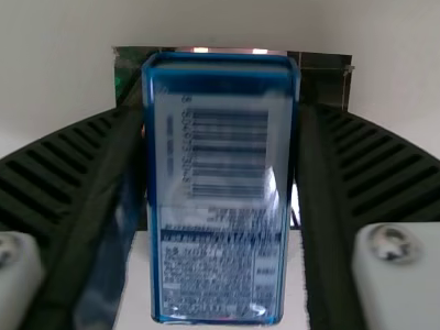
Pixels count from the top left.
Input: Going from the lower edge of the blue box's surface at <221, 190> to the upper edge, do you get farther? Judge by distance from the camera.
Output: no
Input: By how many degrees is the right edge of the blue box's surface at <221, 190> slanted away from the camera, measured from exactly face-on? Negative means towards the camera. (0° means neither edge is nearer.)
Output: -4
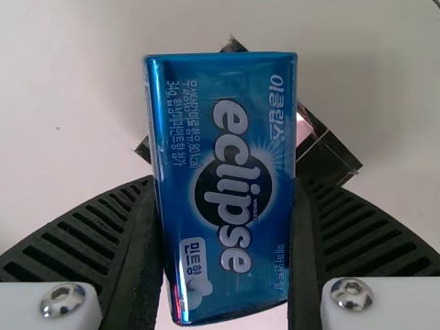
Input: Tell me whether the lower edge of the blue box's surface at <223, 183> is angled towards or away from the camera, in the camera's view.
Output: away from the camera
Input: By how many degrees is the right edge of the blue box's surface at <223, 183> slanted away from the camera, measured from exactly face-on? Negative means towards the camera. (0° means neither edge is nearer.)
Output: 7
